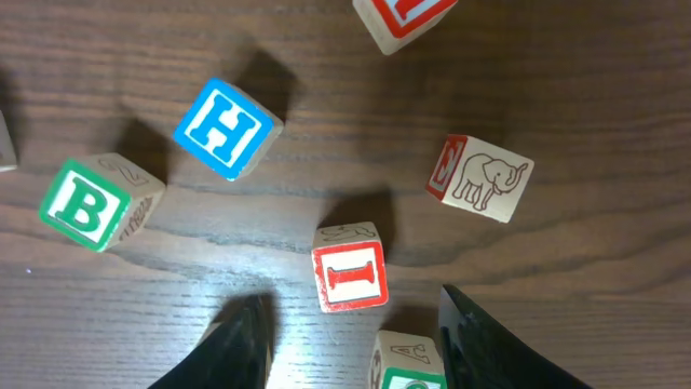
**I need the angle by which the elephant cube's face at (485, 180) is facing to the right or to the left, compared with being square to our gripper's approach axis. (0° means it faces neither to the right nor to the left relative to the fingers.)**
1° right

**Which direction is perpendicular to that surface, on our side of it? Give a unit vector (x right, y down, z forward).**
(0.02, 0.15, -0.99)

